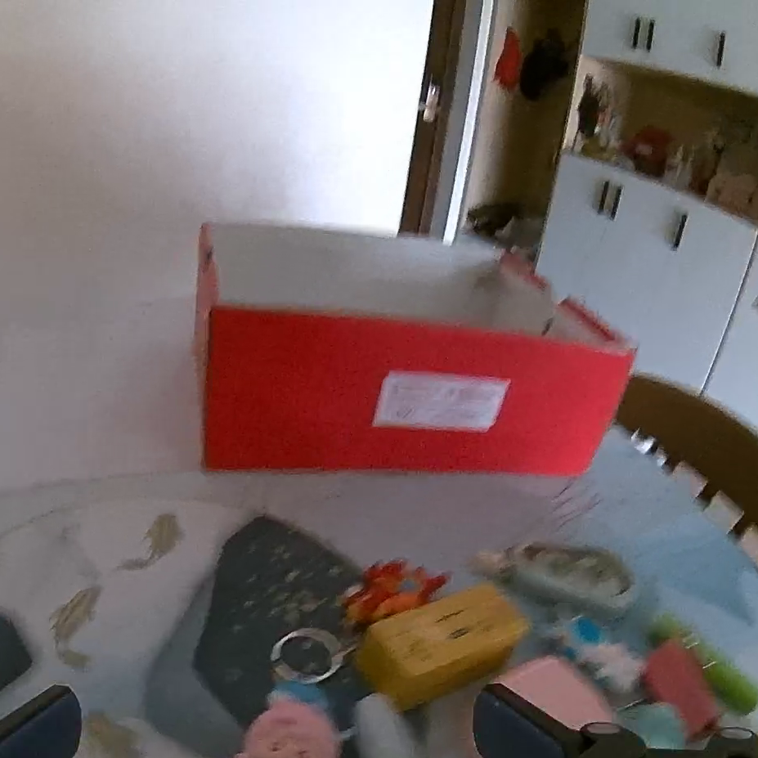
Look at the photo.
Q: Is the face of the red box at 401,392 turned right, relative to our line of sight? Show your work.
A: Normal (right, down, forward): (0.25, 0.52, -0.82)
Result: Yes.
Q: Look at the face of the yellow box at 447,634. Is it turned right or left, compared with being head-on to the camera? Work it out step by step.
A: Normal (right, down, forward): (0.22, -0.86, -0.45)
Result: Right.
